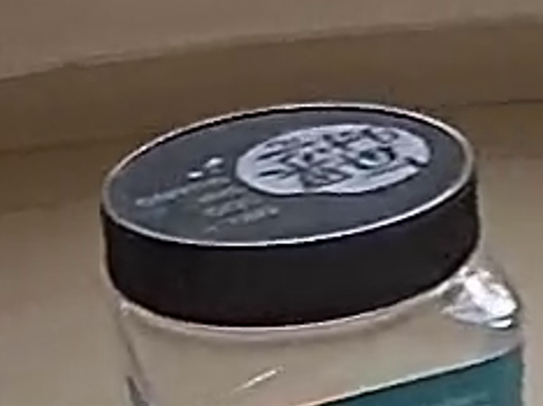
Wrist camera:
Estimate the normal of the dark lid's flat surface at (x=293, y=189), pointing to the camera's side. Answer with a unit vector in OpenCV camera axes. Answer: x=-0.10, y=-0.91, z=-0.40
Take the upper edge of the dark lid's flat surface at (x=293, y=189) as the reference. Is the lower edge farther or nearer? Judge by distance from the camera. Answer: Nearer.
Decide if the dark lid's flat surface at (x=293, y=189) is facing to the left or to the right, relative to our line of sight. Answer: Left.
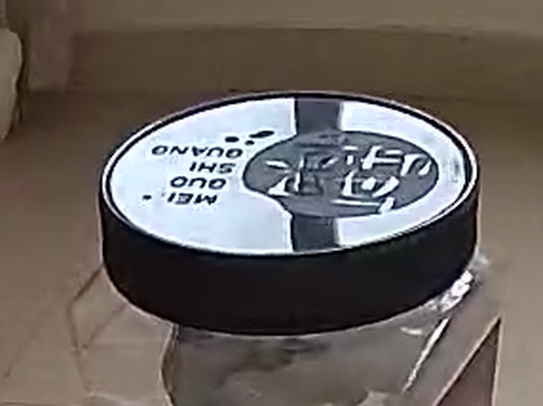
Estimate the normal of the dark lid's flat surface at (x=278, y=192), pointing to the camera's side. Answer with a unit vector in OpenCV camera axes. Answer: x=-0.04, y=-0.86, z=-0.50
